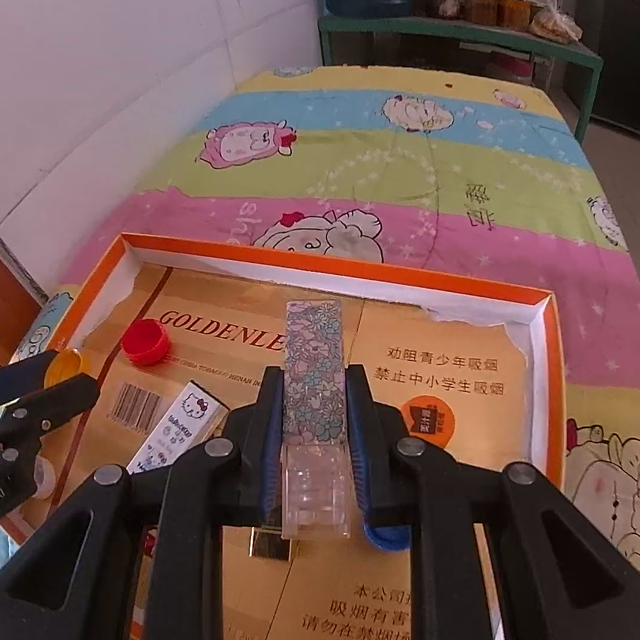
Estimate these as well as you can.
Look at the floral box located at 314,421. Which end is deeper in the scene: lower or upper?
upper
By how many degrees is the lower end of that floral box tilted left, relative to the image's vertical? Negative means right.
0
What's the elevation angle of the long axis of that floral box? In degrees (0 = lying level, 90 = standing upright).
10 degrees
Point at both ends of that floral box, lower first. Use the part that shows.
315,541 and 314,299
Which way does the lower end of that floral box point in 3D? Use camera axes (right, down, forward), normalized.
x=0.01, y=0.92, z=-0.40
